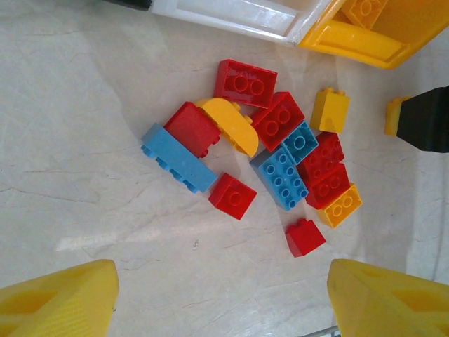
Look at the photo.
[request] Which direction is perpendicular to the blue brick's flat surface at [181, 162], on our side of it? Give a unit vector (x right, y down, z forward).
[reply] x=0.36, y=0.26, z=-0.89
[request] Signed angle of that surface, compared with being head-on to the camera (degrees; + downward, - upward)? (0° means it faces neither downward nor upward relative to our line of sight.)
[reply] 14
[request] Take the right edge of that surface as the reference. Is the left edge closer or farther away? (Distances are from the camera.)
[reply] closer
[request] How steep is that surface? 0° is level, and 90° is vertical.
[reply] 1°
